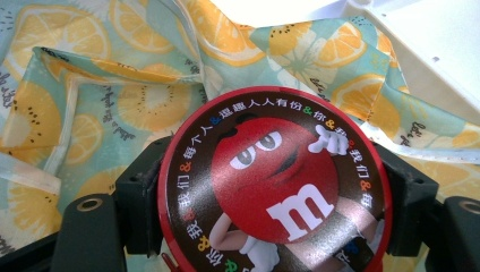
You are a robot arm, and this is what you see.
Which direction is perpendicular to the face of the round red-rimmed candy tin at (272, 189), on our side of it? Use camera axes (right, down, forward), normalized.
(0.05, -0.34, -0.94)

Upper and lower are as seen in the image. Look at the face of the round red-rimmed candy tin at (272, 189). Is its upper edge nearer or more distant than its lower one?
more distant

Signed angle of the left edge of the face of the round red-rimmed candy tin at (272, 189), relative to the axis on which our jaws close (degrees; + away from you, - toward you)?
-3

